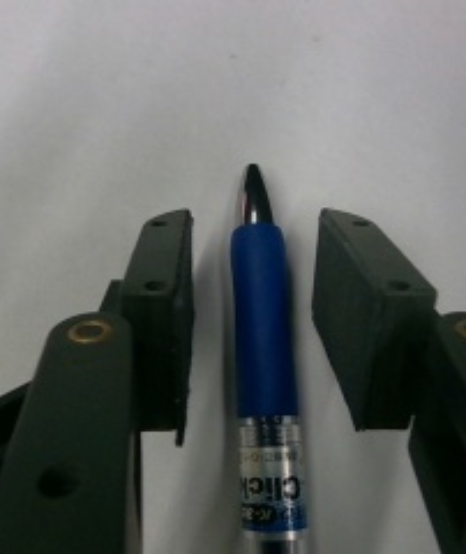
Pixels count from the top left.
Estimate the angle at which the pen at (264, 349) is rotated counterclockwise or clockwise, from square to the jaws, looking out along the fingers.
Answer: 2° counterclockwise.
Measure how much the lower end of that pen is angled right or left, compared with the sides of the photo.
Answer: 3° right.
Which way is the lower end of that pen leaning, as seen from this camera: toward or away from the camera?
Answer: Toward the camera.
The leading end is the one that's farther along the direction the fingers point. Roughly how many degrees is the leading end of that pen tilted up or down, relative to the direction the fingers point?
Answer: 52° up.
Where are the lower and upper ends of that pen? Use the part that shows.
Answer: (276, 553) and (253, 164)
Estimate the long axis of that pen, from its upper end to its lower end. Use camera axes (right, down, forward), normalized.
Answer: [0.04, 0.94, -0.35]
